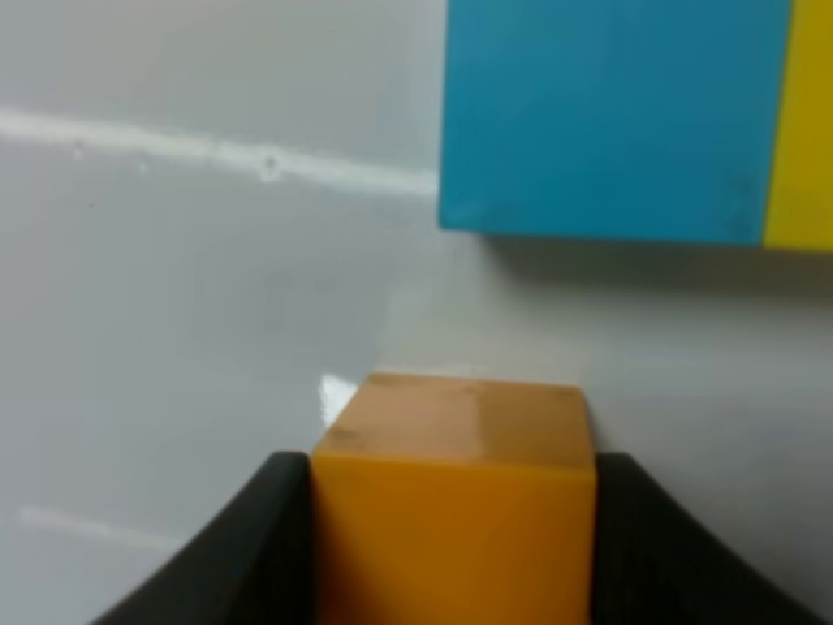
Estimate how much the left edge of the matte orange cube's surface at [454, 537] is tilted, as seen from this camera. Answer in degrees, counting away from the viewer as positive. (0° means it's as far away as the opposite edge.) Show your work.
Normal (right, down, forward): [-0.14, 0.17, -0.98]
Result: 6
